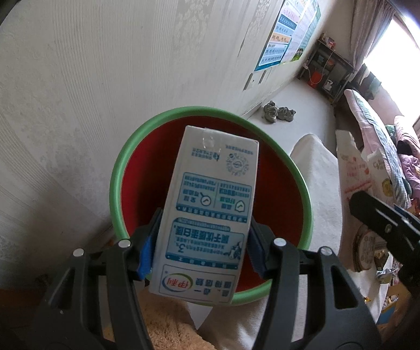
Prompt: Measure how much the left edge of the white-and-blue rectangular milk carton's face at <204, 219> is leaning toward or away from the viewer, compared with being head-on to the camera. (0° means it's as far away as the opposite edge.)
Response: toward the viewer by 5°

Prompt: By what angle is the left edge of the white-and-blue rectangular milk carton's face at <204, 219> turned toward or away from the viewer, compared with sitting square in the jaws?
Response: toward the viewer by 4°

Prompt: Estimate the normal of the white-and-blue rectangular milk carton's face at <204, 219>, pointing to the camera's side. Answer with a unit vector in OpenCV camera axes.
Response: (0.11, -0.24, -0.96)

